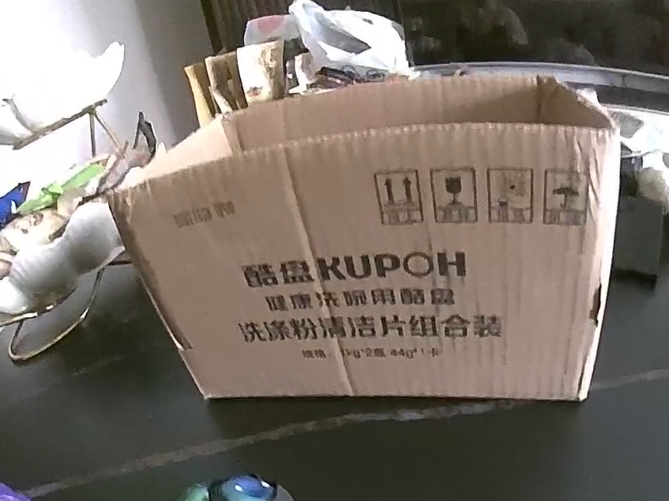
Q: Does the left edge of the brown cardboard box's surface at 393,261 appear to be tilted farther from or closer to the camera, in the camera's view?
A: Farther
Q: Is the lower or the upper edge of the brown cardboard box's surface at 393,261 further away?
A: Lower
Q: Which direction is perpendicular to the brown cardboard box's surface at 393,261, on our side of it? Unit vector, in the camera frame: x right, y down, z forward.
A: x=-0.25, y=0.50, z=-0.83
